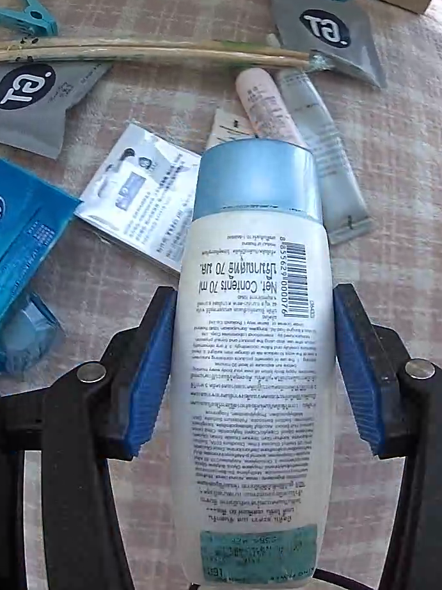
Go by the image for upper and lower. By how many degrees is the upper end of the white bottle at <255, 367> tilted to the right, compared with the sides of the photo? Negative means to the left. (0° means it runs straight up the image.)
1

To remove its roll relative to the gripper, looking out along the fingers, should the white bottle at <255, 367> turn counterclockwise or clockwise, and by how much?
turn it counterclockwise by 1°

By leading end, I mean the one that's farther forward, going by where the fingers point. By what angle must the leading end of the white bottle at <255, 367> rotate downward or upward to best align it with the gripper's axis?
turn it downward by 46°

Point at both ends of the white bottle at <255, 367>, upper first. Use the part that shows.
<258, 139> and <252, 588>

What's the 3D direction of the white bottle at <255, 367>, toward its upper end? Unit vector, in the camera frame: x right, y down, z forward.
x=0.04, y=-0.97, z=0.23

